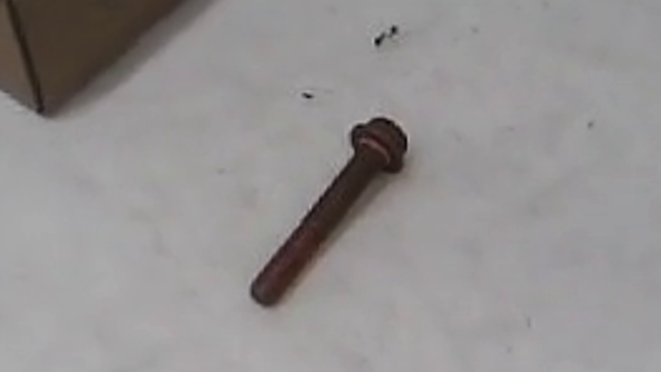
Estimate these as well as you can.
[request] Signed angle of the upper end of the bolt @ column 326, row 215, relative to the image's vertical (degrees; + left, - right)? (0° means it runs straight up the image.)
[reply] -38
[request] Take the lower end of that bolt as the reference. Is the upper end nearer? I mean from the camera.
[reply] No.
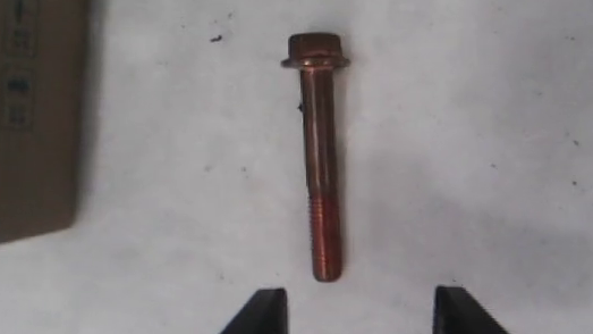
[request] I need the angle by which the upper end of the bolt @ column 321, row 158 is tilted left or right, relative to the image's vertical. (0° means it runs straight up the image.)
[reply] 3° left.
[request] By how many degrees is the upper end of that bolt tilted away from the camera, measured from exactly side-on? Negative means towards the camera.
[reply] -6
